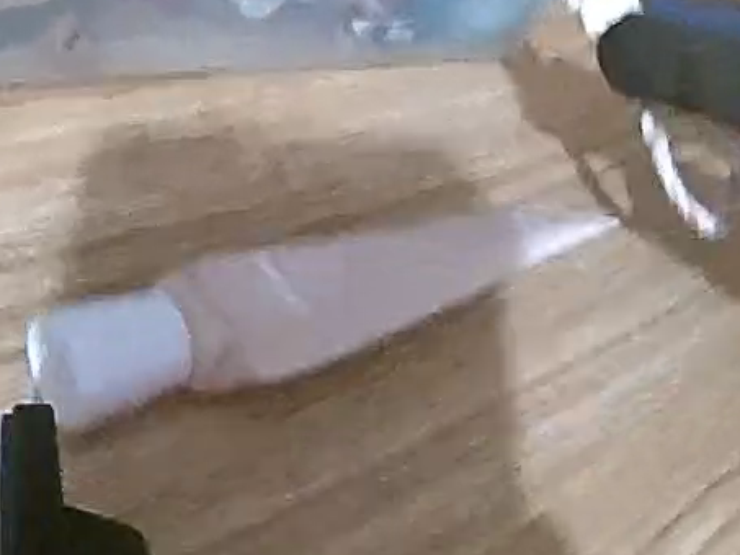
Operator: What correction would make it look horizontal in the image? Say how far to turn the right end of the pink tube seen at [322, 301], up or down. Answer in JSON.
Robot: {"turn": "down", "degrees": 17}
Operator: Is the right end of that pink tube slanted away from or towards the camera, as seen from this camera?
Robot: away
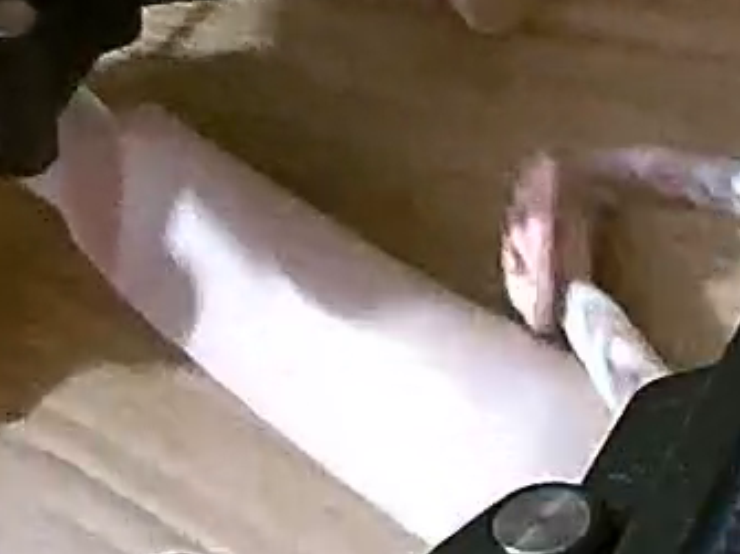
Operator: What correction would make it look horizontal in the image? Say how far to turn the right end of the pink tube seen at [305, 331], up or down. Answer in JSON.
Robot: {"turn": "up", "degrees": 35}
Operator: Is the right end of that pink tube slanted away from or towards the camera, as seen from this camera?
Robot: towards
